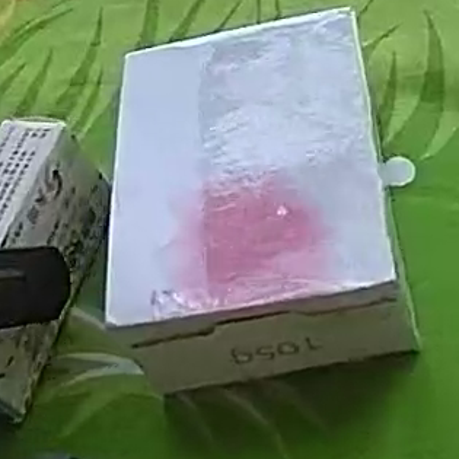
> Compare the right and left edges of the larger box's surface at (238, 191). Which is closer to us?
The right edge.
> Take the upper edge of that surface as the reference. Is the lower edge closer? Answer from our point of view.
Yes.
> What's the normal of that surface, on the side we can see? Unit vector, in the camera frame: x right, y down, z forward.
[-0.25, -0.56, -0.79]
